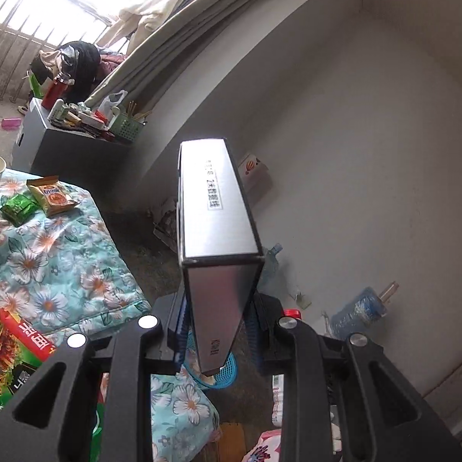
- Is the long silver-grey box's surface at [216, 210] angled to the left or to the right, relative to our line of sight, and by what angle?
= 1 degree to the right
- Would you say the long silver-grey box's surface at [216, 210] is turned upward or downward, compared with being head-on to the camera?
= upward
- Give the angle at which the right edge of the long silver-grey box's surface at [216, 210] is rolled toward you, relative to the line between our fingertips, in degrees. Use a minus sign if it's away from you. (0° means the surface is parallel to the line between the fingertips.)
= 1
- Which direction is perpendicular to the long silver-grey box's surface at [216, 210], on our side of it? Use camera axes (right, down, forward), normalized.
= x=0.06, y=-0.66, z=-0.75
